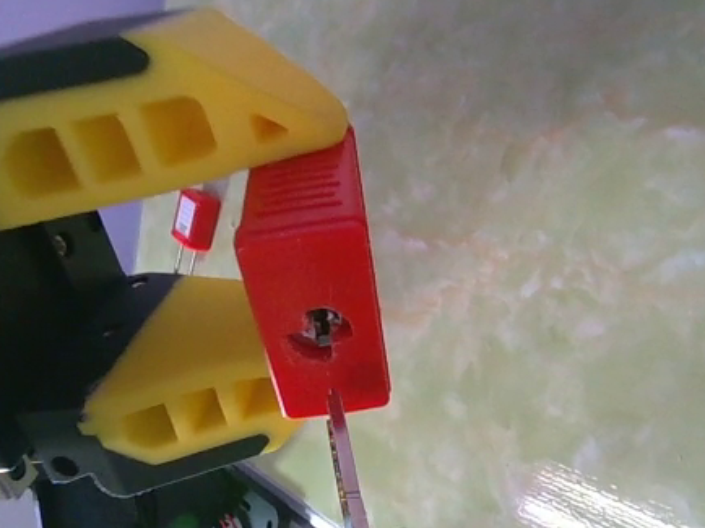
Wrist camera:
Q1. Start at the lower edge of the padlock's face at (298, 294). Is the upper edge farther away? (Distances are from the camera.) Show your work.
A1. Normal (right, down, forward): [0.02, 0.52, -0.85]
Result: Nope.

